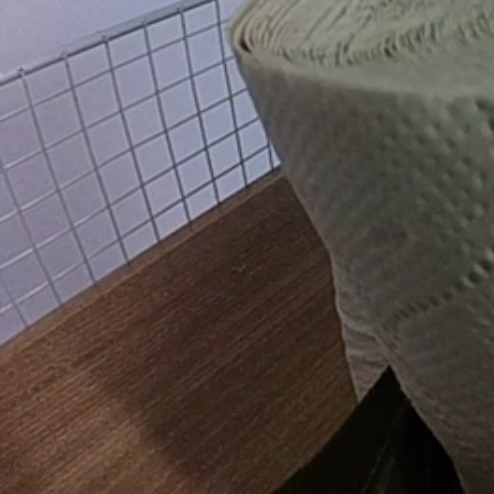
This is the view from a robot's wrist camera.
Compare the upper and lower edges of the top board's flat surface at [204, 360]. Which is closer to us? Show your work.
Normal (right, down, forward): x=-0.21, y=-0.74, z=-0.64
Result: the lower edge
